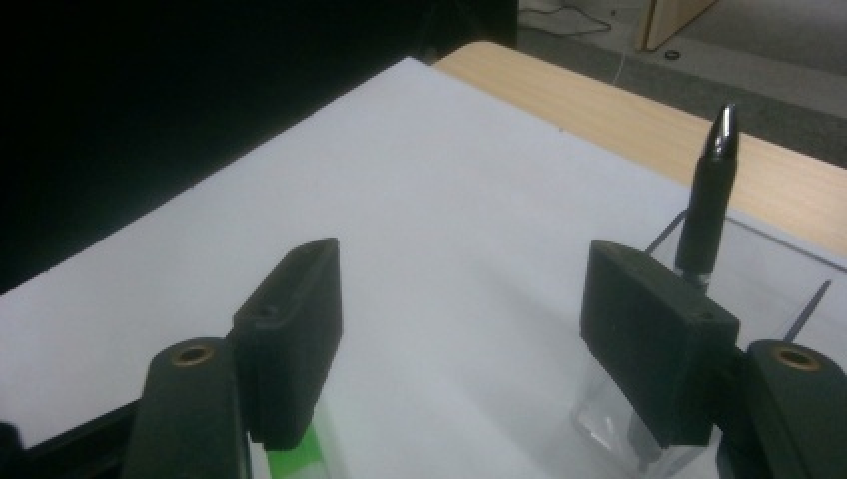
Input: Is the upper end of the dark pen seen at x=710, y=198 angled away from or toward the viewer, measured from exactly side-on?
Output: toward the viewer
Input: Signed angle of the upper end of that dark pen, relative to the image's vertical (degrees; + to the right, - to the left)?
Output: 13
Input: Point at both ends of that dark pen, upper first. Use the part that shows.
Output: x=730, y=104 and x=690, y=285
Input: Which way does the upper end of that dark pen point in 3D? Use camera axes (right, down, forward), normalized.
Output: (-0.02, -0.93, -0.36)
